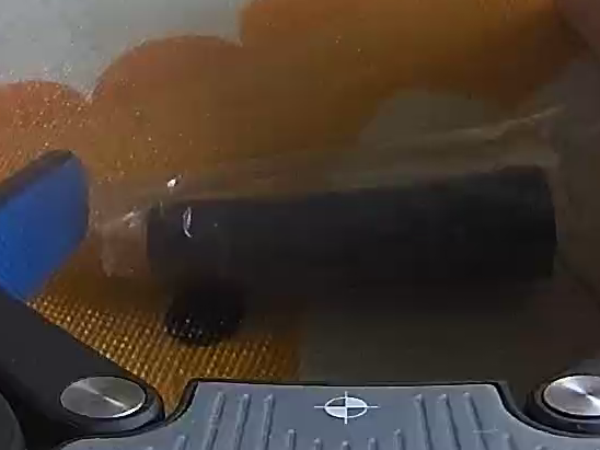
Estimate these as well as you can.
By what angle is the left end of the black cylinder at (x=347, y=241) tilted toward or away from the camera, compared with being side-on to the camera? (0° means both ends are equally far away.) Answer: 2 deg away
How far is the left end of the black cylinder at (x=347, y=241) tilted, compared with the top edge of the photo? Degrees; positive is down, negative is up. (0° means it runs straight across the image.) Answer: 6
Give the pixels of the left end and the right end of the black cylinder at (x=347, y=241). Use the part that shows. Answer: (x=138, y=256) and (x=555, y=214)
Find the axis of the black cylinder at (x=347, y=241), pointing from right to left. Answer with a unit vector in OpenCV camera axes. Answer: (-0.99, 0.09, 0.08)
